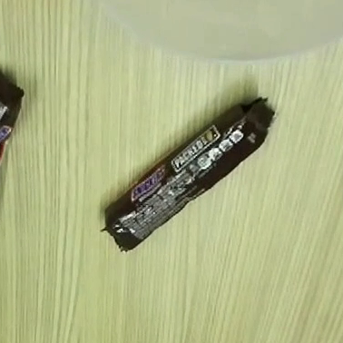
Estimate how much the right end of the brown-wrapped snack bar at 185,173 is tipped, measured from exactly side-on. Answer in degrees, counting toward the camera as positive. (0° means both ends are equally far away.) 14
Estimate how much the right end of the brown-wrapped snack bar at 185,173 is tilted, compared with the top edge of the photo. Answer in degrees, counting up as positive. 40
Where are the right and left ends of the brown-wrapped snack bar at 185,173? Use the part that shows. 268,104 and 110,235
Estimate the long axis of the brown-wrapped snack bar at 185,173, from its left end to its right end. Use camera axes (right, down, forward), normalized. (0.74, -0.62, -0.25)
